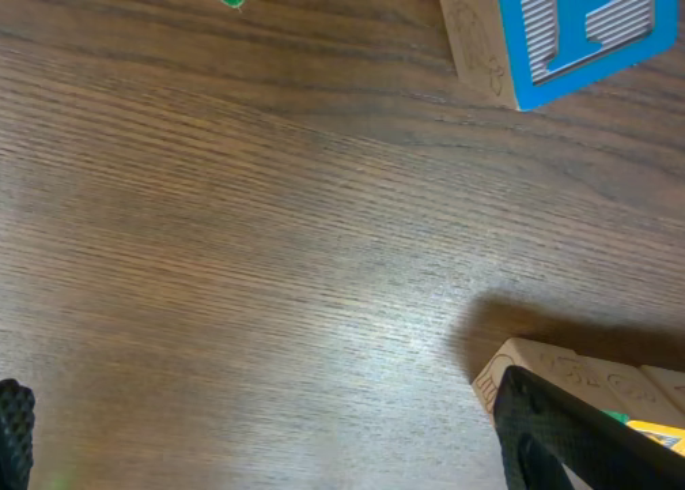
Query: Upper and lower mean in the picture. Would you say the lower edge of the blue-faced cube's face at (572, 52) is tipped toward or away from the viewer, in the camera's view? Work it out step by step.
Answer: Normal (right, down, forward): (0.19, 0.54, -0.82)
Result: Away.
